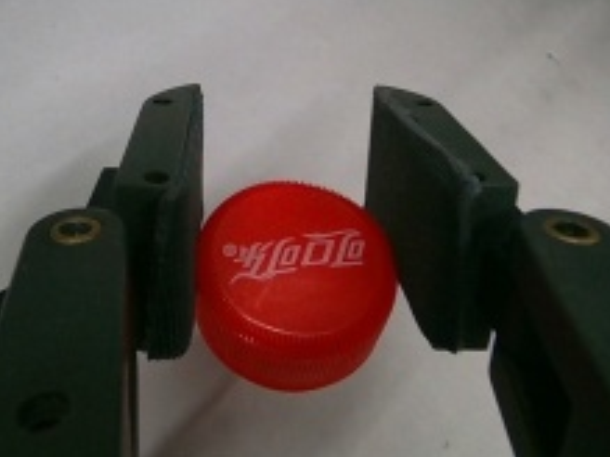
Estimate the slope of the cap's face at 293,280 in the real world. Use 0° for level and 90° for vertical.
17°.
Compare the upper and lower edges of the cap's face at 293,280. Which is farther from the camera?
Upper.
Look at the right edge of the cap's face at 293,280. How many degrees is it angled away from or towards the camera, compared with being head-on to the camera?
Away by 8°.
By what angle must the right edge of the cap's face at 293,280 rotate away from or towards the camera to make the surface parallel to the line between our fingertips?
Turn it towards the camera by 3°.
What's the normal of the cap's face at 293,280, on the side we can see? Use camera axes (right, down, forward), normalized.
[0.13, -0.56, -0.82]
